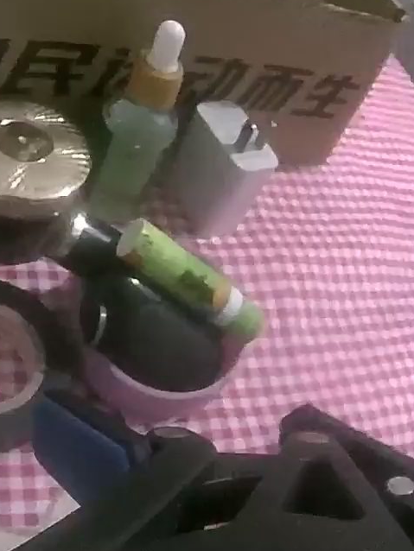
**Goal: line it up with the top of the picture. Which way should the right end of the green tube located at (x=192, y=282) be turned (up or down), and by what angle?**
Turn it up by 35 degrees

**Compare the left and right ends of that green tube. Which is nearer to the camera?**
Left

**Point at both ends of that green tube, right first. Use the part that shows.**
(x=261, y=332) and (x=121, y=233)

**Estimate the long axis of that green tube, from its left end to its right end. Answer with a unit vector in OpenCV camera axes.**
[0.72, 0.49, 0.48]

